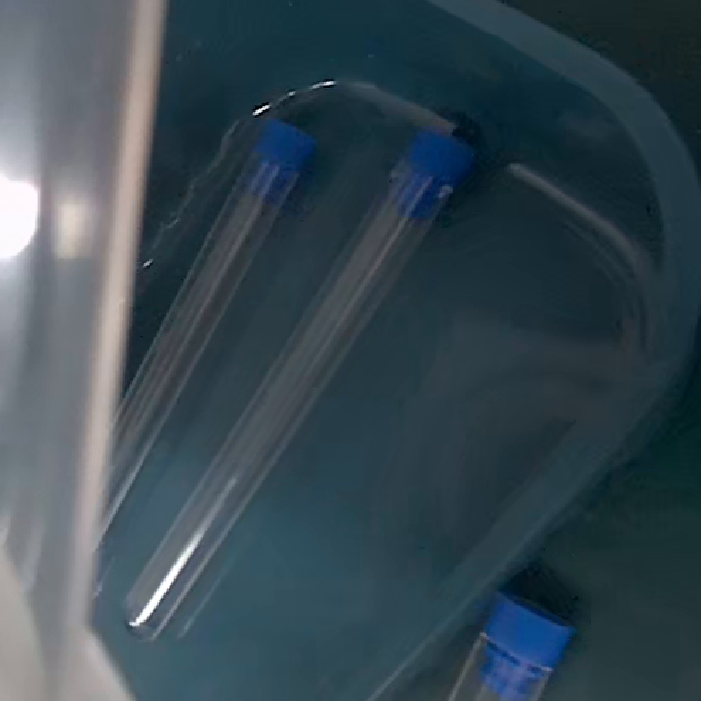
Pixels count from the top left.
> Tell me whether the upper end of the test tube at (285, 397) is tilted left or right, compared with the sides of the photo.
right
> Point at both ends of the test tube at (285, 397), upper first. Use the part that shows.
(451, 136) and (134, 633)
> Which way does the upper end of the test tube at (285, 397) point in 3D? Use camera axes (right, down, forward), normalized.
x=0.53, y=-0.85, z=-0.04
